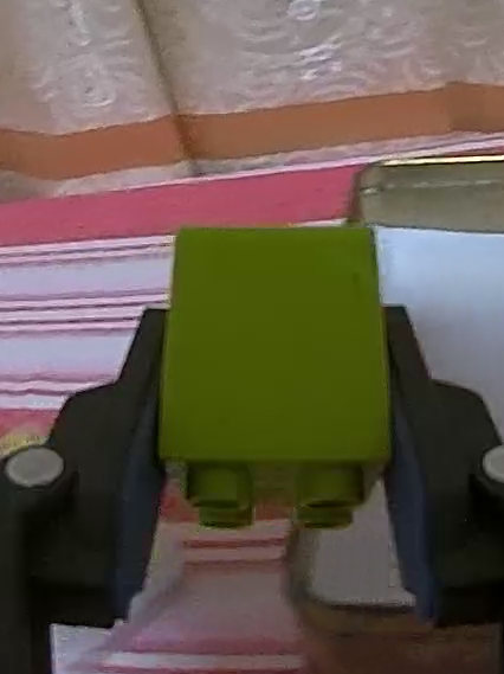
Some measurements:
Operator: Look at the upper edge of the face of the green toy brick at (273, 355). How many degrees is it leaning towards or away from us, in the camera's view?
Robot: away by 23°
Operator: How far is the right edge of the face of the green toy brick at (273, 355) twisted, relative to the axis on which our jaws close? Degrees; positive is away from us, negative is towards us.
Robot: -3
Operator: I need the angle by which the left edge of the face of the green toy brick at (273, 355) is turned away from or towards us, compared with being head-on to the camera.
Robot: away by 2°
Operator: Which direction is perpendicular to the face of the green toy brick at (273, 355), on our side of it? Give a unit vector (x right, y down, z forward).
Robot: (-0.06, -0.41, -0.91)
